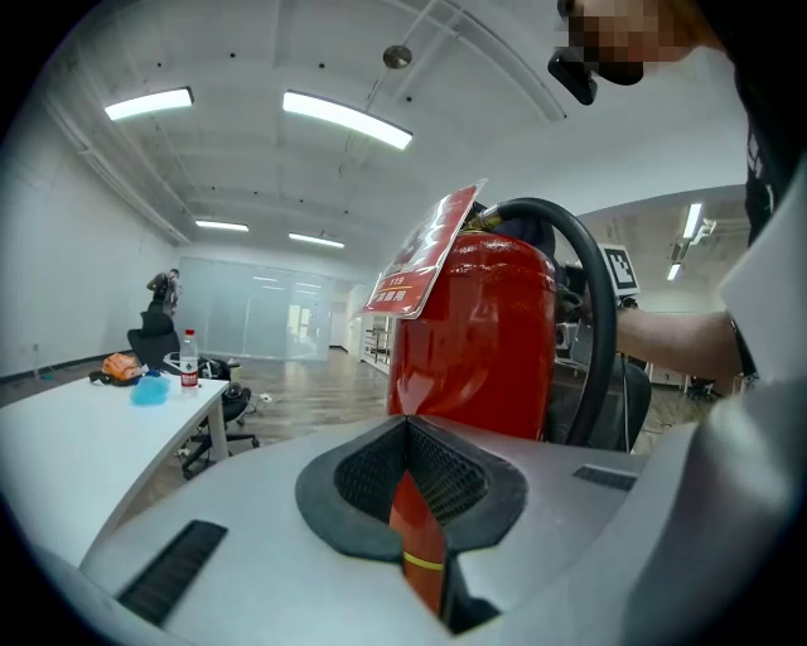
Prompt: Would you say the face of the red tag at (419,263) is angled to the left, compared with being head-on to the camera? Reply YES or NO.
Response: YES

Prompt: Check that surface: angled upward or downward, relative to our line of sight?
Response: Upward.

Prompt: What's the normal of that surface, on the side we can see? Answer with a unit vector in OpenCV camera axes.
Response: (-0.62, -0.50, -0.60)

